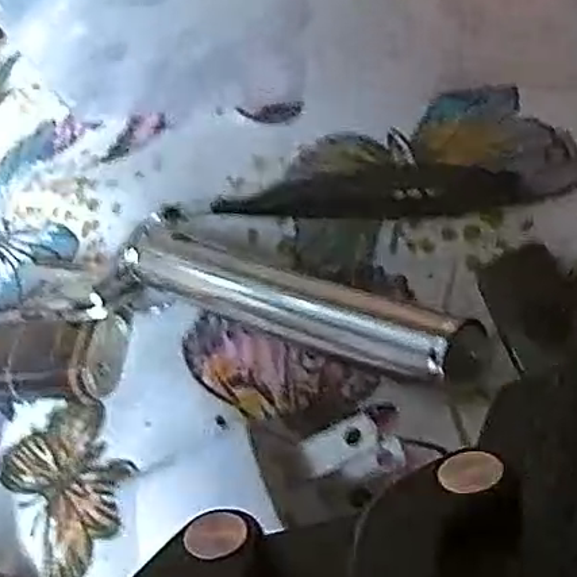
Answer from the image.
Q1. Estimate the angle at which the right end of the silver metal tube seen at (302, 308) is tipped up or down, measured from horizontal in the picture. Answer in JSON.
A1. {"direction": "down", "degrees": 19}

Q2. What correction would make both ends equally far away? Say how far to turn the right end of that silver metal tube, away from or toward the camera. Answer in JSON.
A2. {"turn": "away", "degrees": 49}

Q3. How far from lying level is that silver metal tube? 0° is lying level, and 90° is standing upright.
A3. 2 degrees

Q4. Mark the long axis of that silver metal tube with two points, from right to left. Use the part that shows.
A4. (487, 364) and (122, 242)

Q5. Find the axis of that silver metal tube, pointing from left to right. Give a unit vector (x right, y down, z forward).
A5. (0.65, 0.19, -0.73)

